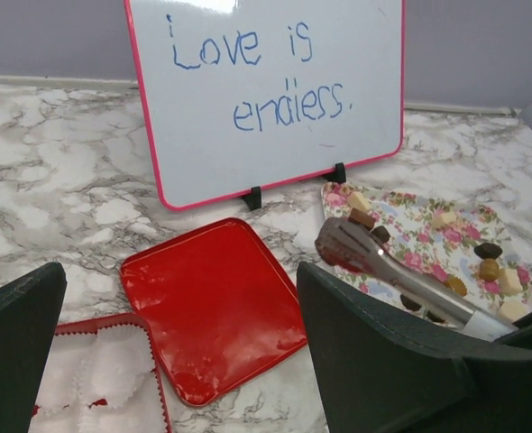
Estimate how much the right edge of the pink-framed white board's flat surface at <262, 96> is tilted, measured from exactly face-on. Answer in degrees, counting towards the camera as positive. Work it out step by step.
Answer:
Normal (right, down, forward): x=0.53, y=0.22, z=-0.82
Result: -32
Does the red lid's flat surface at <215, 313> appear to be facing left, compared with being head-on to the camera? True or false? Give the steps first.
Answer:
Normal (right, down, forward): x=0.29, y=-0.57, z=-0.77
Result: False.
